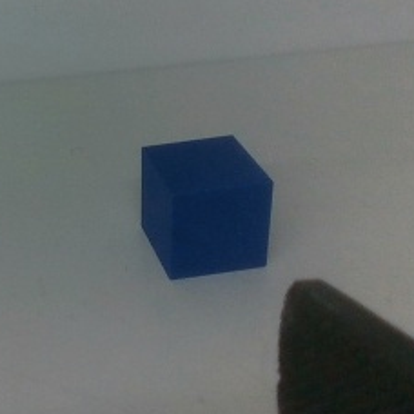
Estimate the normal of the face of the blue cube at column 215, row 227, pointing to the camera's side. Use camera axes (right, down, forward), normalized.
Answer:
x=0.30, y=0.57, z=-0.76
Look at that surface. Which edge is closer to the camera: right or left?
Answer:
left
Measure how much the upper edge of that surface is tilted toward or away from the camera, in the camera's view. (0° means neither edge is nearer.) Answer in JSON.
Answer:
{"direction": "toward", "degrees": 38}
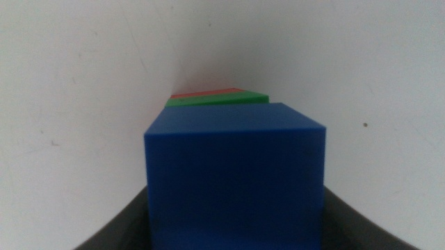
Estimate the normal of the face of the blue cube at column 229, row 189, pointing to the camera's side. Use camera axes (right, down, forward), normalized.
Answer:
x=0.14, y=0.18, z=-0.97
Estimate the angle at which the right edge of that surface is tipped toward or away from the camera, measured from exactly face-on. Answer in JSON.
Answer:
{"direction": "away", "degrees": 10}
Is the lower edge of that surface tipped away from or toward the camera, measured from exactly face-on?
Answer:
away
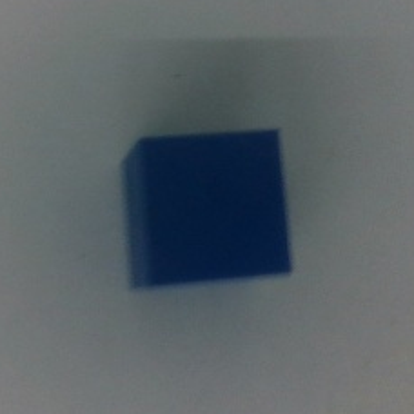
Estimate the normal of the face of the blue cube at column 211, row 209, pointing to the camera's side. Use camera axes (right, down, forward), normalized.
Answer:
x=0.21, y=-0.10, z=-0.97
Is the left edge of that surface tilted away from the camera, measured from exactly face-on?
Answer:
no
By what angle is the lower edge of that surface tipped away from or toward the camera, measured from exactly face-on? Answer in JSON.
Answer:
{"direction": "toward", "degrees": 6}
